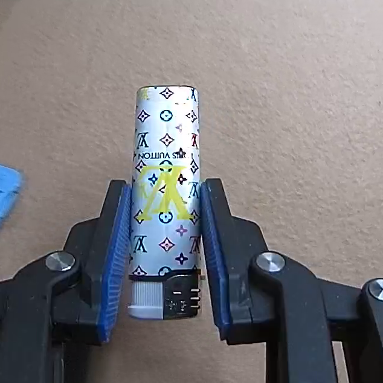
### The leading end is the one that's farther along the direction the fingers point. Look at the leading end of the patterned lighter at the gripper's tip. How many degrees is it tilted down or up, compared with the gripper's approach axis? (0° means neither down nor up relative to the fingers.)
52 deg up

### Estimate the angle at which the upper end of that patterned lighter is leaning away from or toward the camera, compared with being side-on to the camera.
8 deg away from the camera

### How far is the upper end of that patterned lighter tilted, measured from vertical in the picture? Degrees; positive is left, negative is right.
0

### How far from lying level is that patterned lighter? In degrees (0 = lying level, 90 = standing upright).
8 deg

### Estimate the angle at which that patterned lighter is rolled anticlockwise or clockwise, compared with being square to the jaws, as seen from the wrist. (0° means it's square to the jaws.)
0 deg

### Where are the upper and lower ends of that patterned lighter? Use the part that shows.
[166, 85] and [166, 319]

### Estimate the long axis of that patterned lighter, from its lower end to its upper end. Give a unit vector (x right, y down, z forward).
x=-0.02, y=-0.99, z=0.15

